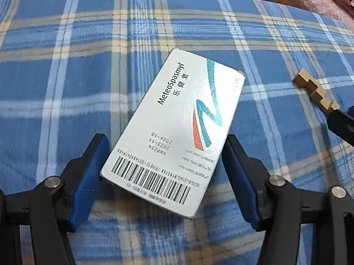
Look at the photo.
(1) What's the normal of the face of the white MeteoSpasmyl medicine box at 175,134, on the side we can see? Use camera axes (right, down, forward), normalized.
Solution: [0.07, -0.36, -0.93]
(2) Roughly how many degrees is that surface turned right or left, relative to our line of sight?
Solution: Right by 4 deg.
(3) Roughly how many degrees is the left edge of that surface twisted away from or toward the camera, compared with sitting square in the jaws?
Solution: Toward the camera by 1 deg.
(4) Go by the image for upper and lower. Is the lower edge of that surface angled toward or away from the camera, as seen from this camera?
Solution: Toward the camera.
